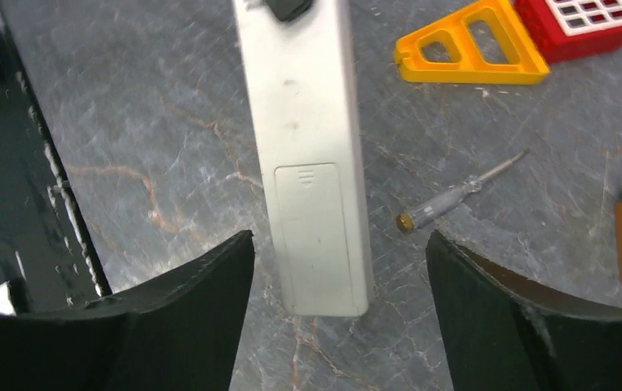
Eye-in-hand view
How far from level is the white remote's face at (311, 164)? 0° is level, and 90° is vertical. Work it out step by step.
Normal (right, down, forward): x=-0.28, y=0.25, z=-0.93
Up: x=-0.01, y=-0.32, z=-0.95
Result: 37°

